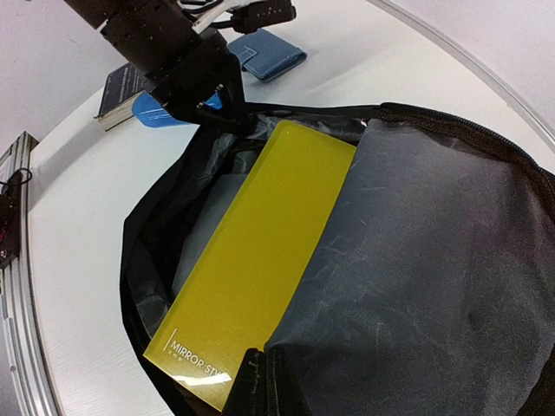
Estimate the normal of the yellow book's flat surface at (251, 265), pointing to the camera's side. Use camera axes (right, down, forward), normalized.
(-0.17, -0.35, -0.92)
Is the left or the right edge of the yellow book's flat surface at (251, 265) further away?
the left edge
